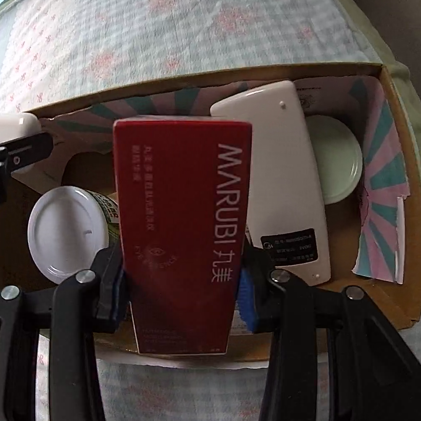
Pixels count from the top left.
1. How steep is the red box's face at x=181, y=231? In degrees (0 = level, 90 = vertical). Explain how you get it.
Normal (right, down, forward): x=0.12, y=0.38, z=-0.92
Up: x=-0.14, y=-0.05, z=-0.99
Result: 30°
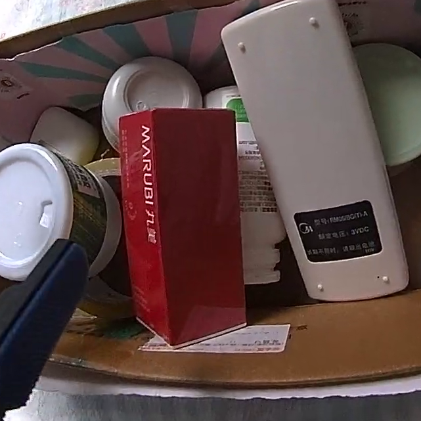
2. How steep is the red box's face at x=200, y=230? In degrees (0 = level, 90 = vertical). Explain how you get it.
Normal (right, down, forward): x=0.51, y=0.12, z=-0.85
Up: x=-0.31, y=-0.12, z=-0.94
Result: 51°
